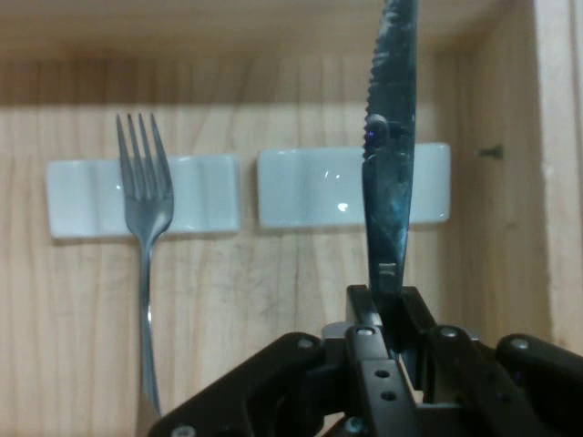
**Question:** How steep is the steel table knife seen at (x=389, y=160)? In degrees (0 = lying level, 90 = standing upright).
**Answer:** 9 deg

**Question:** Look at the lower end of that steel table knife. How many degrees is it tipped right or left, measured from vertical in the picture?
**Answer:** 3 deg left

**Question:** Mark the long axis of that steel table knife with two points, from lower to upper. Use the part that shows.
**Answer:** (x=382, y=310) and (x=398, y=0)

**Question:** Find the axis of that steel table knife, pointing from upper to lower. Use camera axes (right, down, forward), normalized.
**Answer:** x=-0.04, y=1.00, z=0.05

